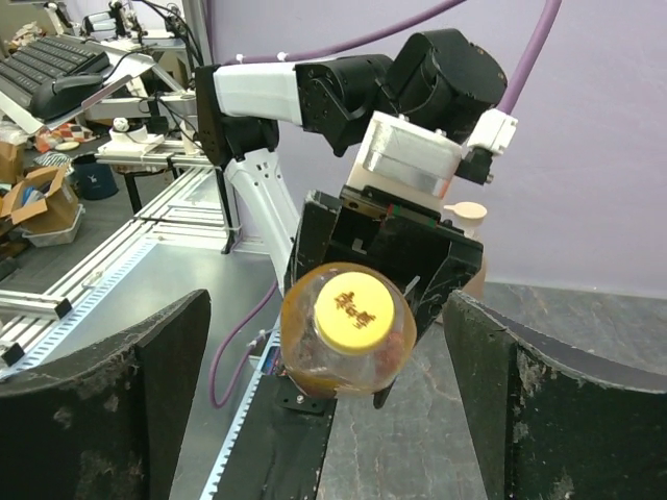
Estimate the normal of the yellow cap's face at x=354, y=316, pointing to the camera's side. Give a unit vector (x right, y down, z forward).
[0.00, -0.31, -0.95]
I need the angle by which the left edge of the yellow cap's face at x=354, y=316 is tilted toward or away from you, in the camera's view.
3 degrees toward
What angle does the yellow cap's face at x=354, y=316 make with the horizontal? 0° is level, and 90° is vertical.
36 degrees
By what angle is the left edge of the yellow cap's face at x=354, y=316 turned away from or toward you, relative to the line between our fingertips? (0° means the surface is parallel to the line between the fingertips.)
0 degrees
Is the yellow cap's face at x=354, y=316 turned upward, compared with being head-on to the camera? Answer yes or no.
Yes
